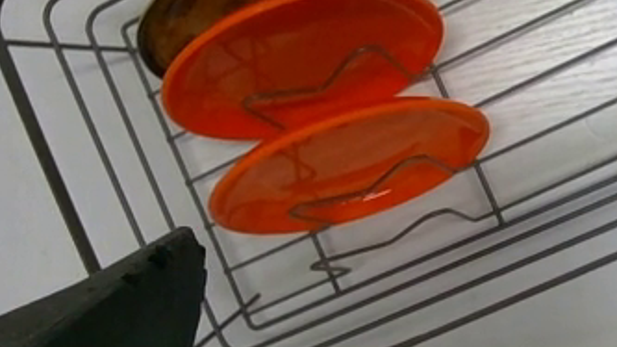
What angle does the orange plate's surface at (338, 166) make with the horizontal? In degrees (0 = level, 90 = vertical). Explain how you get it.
Normal (right, down, forward): [0.22, 0.88, -0.41]
Up: [-0.31, 0.10, -0.94]
Result: 66°
